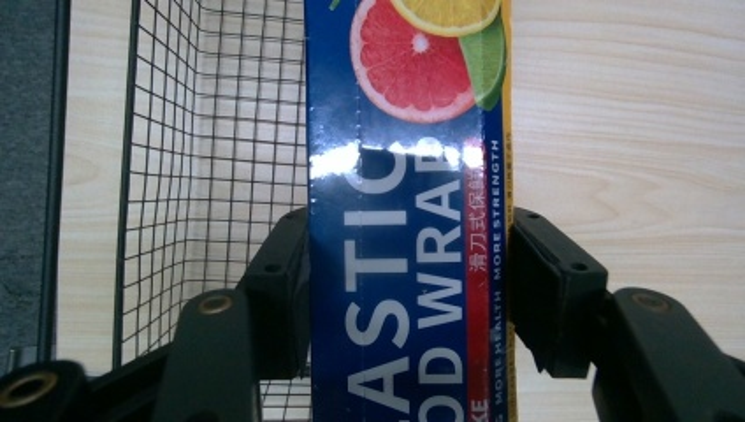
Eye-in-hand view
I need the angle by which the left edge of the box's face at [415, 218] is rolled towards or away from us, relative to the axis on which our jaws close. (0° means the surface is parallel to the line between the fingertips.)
1 degree away
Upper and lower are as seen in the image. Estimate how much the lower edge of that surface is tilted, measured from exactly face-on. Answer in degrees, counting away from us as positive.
0
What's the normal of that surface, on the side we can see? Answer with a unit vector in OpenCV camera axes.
[-0.01, -0.02, -1.00]
